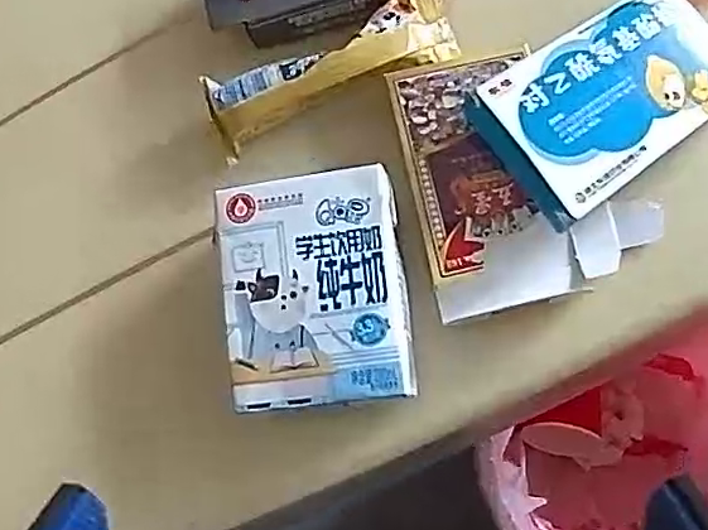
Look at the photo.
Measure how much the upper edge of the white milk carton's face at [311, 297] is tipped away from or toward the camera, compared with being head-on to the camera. 8° away.
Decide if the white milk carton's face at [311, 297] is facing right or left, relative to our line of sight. Left.
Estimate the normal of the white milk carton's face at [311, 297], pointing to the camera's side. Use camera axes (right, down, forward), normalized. x=-0.16, y=-0.17, z=-0.97
